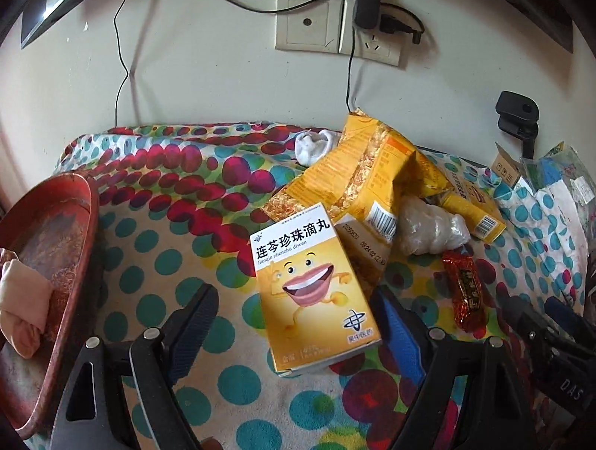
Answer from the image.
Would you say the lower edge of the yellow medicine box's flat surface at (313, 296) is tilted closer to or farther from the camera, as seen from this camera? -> closer
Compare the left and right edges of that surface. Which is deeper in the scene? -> left
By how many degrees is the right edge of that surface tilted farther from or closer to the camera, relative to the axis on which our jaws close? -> closer by 23°
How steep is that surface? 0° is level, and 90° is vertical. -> 25°
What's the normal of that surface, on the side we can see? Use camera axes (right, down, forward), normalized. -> (-0.36, -0.54, -0.76)
